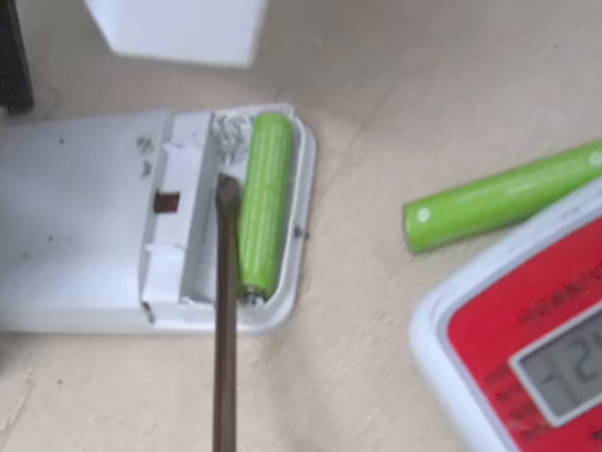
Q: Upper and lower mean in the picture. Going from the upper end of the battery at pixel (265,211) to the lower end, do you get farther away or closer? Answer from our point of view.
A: closer
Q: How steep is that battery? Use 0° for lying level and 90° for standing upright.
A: 2°
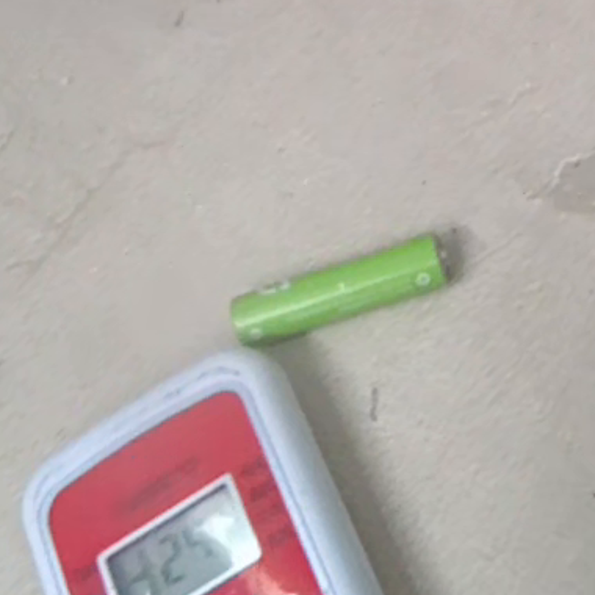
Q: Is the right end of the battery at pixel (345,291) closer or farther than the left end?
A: closer
